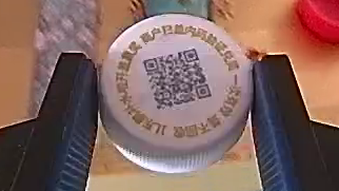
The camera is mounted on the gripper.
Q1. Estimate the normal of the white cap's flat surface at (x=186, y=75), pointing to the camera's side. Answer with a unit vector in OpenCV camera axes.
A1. x=0.09, y=-0.34, z=-0.94

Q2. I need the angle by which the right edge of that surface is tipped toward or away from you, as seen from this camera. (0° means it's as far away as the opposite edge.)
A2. Away by 7°.

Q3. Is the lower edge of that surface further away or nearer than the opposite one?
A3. Nearer.

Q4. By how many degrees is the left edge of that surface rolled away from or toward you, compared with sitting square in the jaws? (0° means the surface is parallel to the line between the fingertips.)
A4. Toward by 5°.

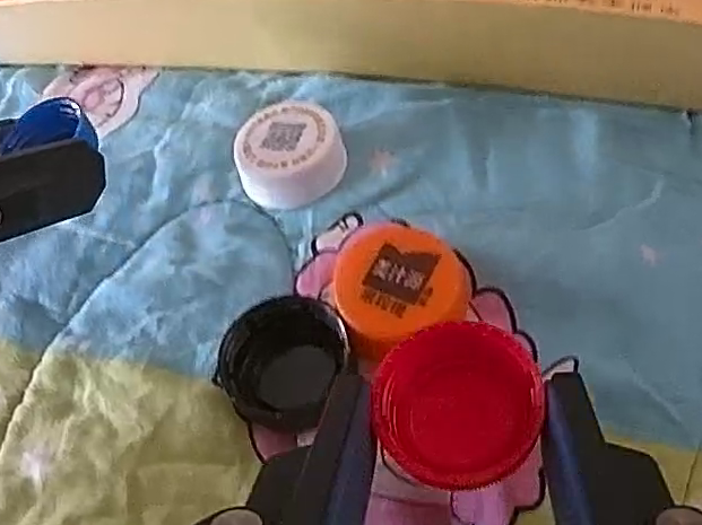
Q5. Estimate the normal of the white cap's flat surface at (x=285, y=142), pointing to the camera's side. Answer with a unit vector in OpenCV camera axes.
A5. x=-0.19, y=-0.55, z=-0.81

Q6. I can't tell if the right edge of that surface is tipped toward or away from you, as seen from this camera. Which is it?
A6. Toward.

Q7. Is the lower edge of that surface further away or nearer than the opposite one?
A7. Nearer.

